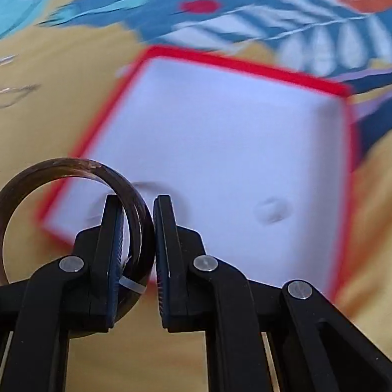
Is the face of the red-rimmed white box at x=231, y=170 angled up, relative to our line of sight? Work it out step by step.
Normal (right, down, forward): (-0.01, -0.46, -0.89)
Result: Yes.
